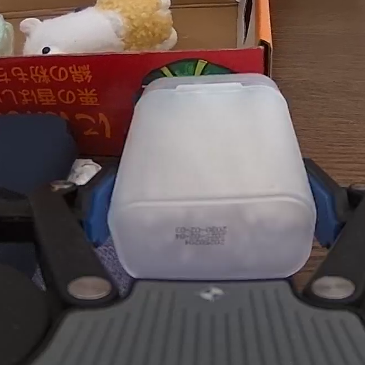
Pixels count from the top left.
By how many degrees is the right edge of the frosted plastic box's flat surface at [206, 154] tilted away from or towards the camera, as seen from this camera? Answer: 4 degrees towards the camera
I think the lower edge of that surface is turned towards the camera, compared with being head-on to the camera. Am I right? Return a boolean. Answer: true
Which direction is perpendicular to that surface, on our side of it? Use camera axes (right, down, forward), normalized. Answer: [-0.08, -0.72, -0.69]
